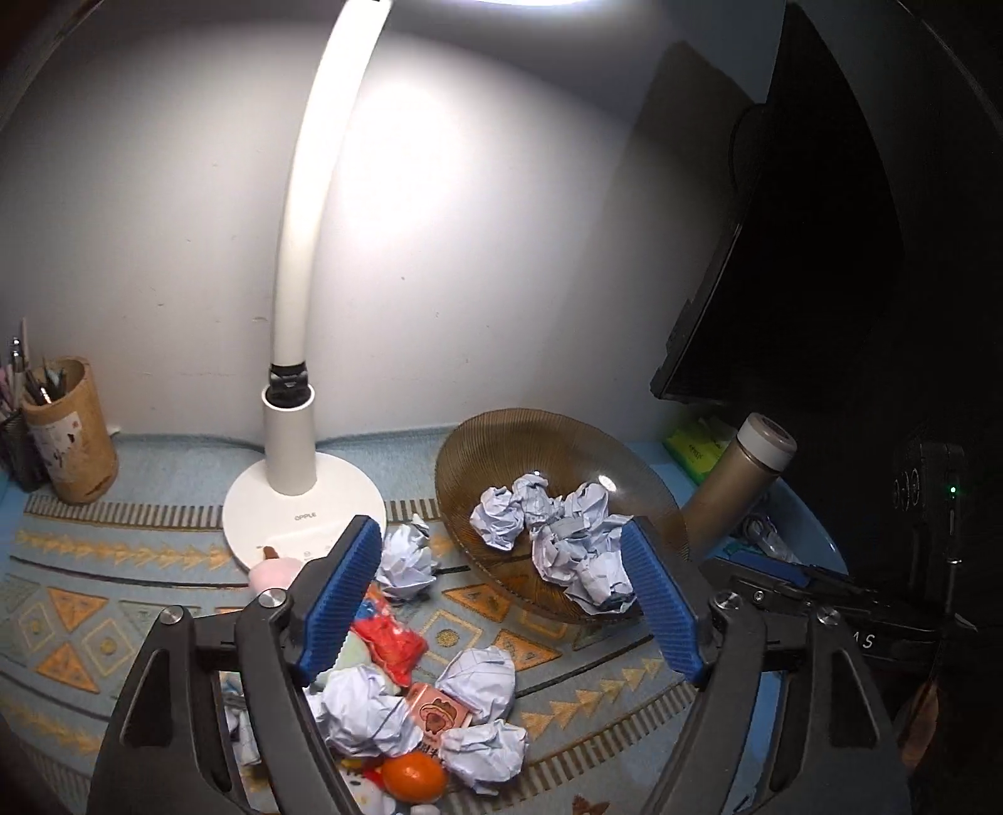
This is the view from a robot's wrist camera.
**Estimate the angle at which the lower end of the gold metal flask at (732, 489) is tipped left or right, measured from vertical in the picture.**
Left by 37 deg

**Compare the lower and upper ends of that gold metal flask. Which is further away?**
Lower

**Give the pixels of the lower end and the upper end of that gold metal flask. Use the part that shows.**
(682, 550) and (777, 424)

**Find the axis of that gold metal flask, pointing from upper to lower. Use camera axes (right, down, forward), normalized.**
[-0.29, 0.82, 0.50]

